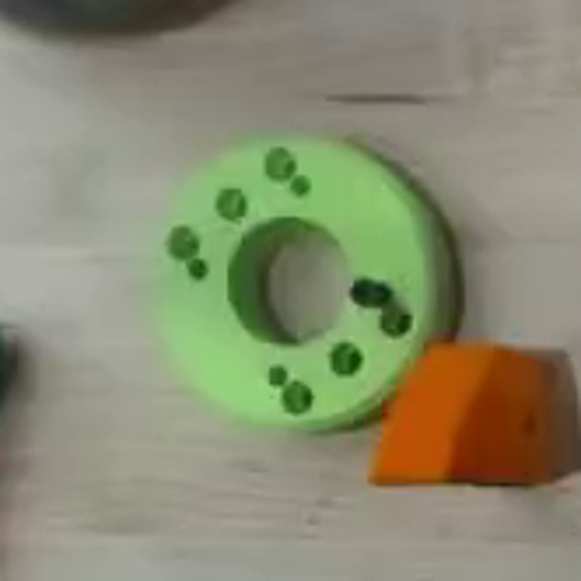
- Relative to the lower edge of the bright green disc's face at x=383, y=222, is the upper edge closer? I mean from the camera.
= No
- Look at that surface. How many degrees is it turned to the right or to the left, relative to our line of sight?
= Left by 23°
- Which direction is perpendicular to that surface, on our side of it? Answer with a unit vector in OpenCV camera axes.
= (-0.45, -0.13, -0.89)
